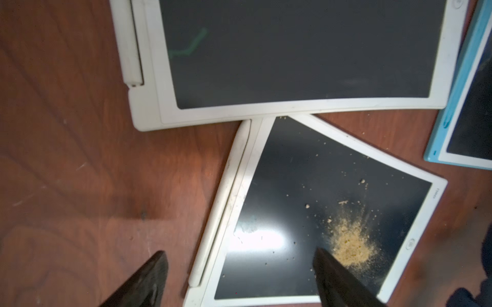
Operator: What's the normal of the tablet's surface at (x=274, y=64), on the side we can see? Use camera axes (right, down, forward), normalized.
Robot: x=0.31, y=0.21, z=-0.93
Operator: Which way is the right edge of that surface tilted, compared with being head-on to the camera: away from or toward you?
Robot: Away from me.
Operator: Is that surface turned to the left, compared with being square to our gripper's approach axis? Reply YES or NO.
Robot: NO
